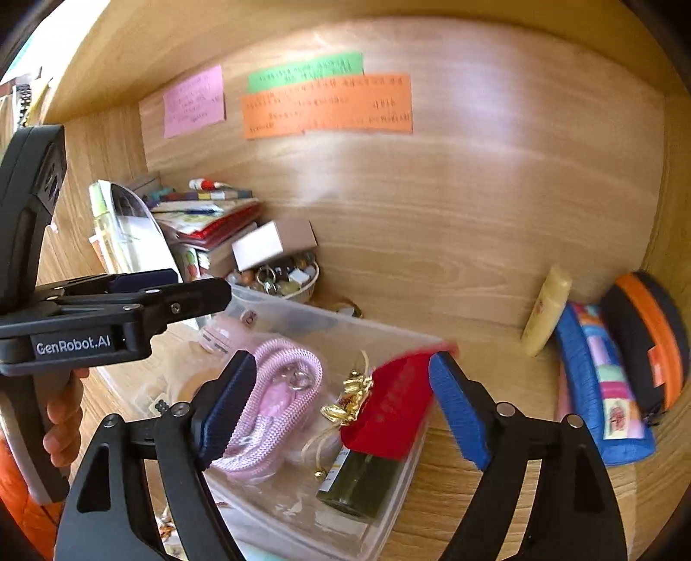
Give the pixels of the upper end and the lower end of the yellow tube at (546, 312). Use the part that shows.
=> (562, 268) and (525, 354)
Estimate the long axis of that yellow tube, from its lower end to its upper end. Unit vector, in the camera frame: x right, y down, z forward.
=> [-0.03, -0.85, -0.52]
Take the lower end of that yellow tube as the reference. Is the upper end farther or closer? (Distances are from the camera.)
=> Closer.
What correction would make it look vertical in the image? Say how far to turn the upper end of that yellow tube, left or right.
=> Turn it left by 23 deg.
